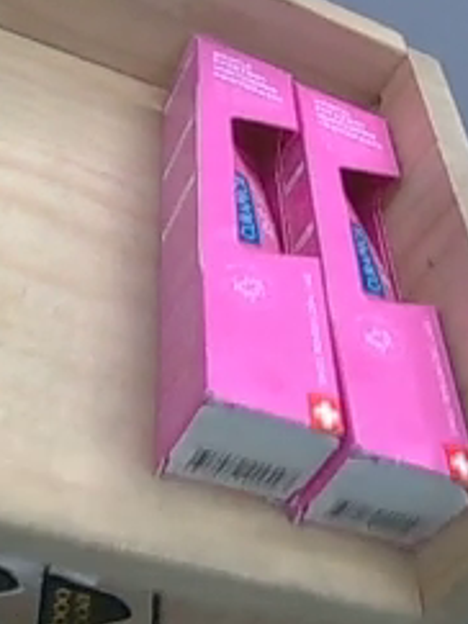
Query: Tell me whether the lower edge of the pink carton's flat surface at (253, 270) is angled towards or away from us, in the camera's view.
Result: towards us
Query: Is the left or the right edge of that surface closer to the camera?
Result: the left edge
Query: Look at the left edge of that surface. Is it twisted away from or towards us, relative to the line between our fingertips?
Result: towards us
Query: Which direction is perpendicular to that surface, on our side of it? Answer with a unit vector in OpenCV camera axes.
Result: x=0.44, y=-0.65, z=-0.62
